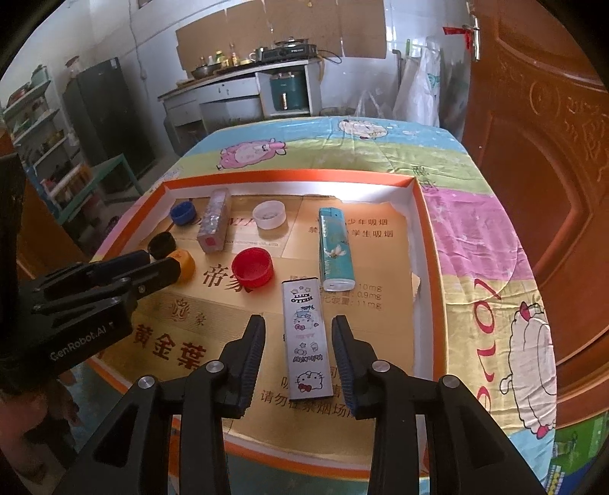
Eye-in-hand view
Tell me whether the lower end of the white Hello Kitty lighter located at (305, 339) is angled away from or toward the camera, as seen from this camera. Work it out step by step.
Ends: lower (311, 398); upper (299, 279)
Axis, upper to lower (right, down, forward): x=0.10, y=0.77, z=-0.63
Result: Toward the camera
